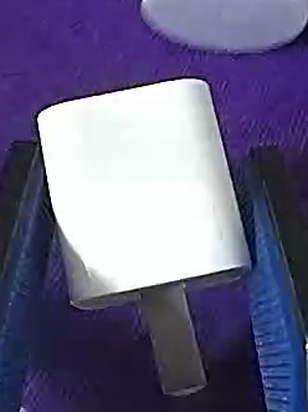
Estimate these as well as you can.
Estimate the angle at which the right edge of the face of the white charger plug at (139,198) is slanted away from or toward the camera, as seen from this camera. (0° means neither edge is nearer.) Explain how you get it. Normal (right, down, forward): [-0.08, -0.16, -0.98]
Result: 6 degrees toward the camera
